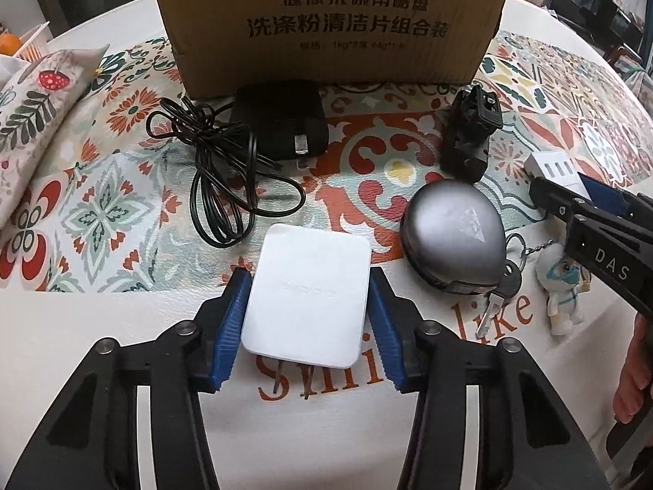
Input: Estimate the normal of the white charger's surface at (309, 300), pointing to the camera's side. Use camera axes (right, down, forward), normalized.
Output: [0.09, -0.36, -0.93]
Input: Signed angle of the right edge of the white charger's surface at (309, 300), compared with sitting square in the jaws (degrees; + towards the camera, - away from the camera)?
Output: -1
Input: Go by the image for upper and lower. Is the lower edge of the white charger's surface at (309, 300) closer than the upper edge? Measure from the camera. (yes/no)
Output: Yes.
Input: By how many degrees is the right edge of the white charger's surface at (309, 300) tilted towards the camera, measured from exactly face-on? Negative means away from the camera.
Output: -2
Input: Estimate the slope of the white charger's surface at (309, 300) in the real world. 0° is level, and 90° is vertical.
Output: 2°.
